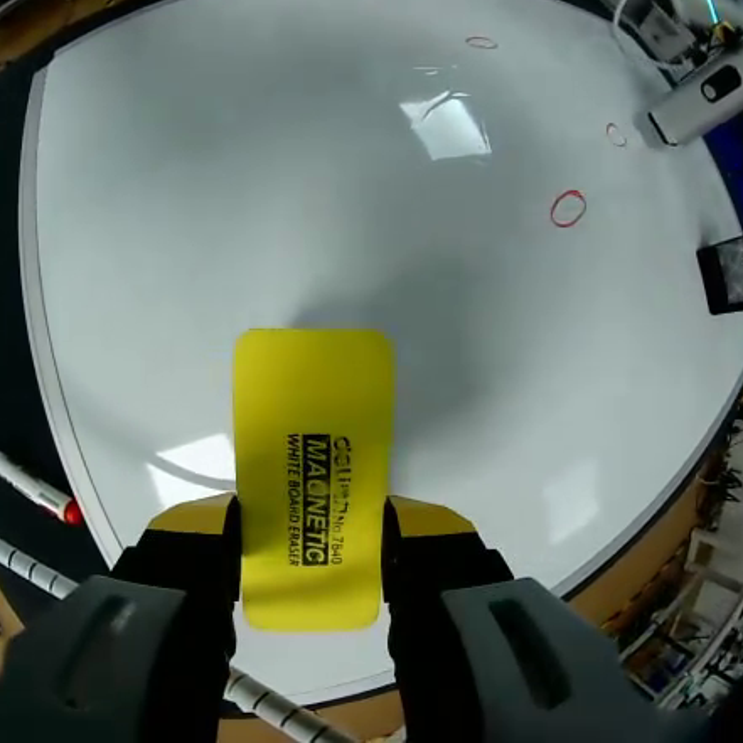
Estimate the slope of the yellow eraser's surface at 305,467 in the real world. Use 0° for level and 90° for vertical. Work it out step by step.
Normal (right, down, forward): x=0.17, y=-0.04, z=-0.99
Up: x=0.19, y=0.00, z=-0.98
Result: 3°.
